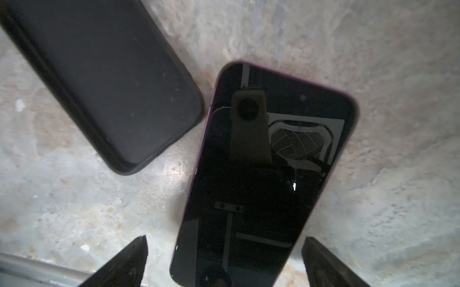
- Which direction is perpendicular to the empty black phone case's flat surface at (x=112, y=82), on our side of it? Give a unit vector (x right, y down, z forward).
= x=-0.12, y=0.19, z=-0.98
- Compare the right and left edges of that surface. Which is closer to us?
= the right edge
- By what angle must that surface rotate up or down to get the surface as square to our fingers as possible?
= turn it 12 degrees down
